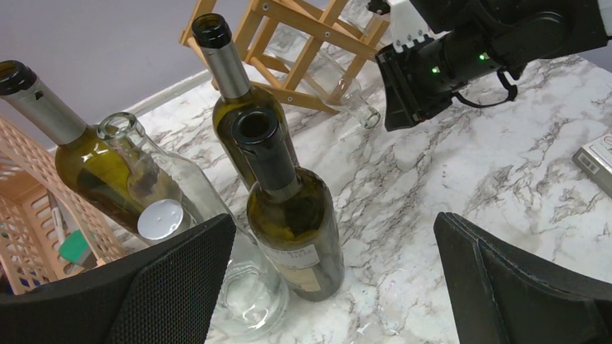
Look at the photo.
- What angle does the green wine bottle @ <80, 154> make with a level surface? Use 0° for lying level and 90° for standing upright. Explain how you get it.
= Ends: upper <11, 59>; lower <136, 232>
Axis, lower to upper (right, down, forward): (-0.11, -0.73, -0.67)
Up: (-0.16, -0.55, -0.82)
Result: 77 deg
